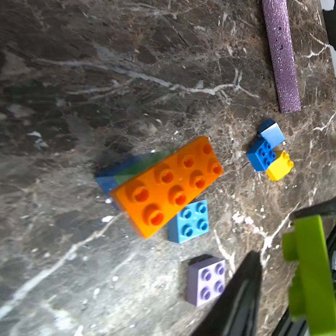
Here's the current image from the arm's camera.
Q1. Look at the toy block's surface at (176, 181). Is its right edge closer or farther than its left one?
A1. Farther

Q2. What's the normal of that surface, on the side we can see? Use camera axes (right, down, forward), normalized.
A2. [0.42, -0.03, -0.91]

